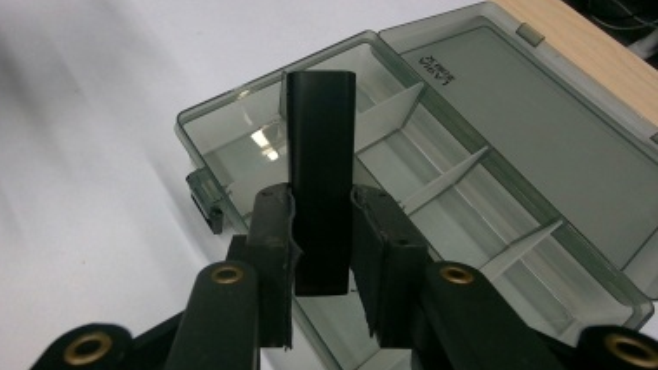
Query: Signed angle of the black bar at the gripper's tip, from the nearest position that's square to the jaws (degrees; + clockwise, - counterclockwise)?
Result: -2
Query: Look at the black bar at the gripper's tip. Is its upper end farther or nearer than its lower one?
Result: nearer
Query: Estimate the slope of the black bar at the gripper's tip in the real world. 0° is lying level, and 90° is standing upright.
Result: 40 degrees
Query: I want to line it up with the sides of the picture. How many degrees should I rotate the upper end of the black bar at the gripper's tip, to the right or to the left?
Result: 0 degrees
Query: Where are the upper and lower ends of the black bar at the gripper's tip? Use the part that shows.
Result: (322, 71) and (324, 295)
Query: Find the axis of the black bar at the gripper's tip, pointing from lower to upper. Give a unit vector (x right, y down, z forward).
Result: [-0.01, -0.98, -0.21]
